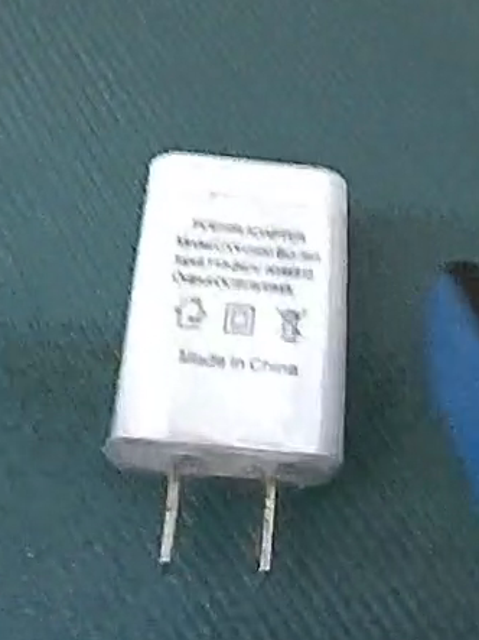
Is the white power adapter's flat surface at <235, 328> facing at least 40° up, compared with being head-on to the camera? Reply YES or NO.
NO
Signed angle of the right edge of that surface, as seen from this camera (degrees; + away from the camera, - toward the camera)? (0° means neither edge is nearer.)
4
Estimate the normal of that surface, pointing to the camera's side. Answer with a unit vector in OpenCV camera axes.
[0.07, -0.35, -0.94]
